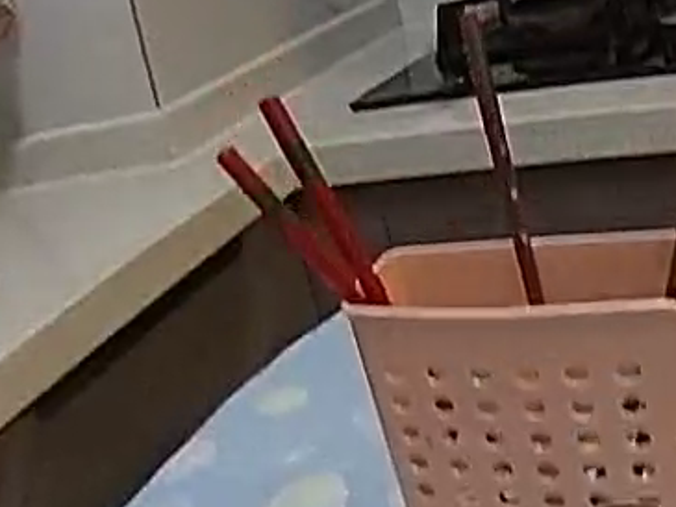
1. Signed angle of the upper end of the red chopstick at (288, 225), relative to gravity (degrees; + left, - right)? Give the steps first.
Ends: upper (221, 148); lower (357, 301)
Axis, lower to upper (right, down, forward): x=-0.62, y=-0.70, z=-0.35
Up: x=-0.25, y=-0.91, z=-0.33
Result: 25
